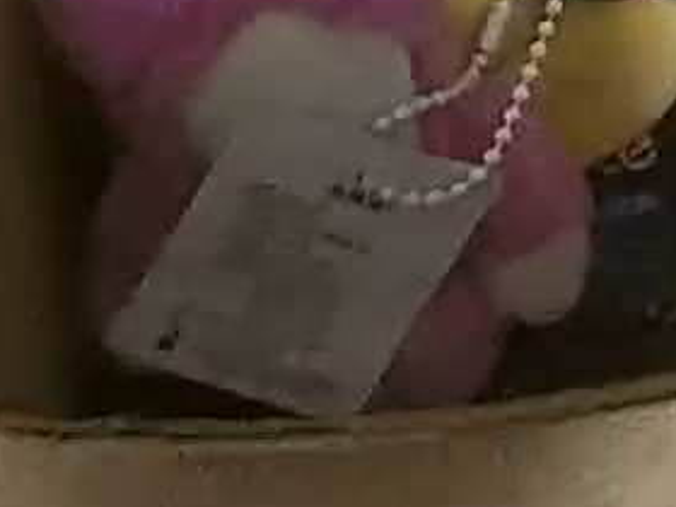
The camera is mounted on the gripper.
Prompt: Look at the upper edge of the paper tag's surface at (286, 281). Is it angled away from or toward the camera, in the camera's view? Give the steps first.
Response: Normal (right, down, forward): x=0.07, y=0.48, z=-0.87
Result: Toward the camera.

